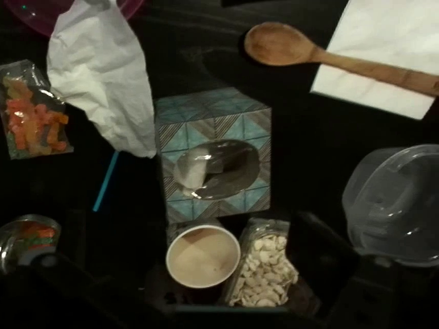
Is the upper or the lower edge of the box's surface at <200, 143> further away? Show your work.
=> Normal (right, down, forward): (0.24, 0.33, -0.91)
Result: lower
